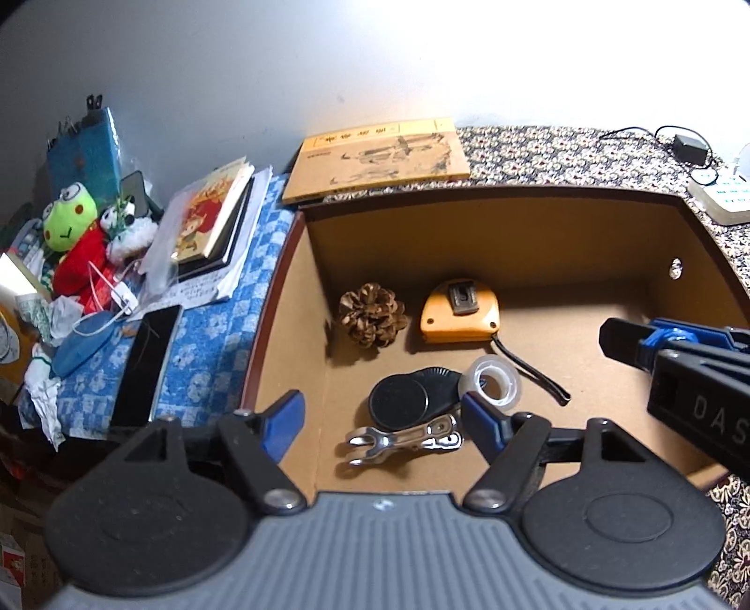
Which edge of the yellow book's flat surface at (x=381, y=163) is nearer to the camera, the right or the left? The right edge.
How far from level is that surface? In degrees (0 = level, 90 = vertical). 3°.
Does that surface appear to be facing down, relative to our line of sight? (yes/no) No.
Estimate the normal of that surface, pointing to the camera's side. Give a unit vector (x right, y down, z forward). x=-0.19, y=-0.57, z=-0.80
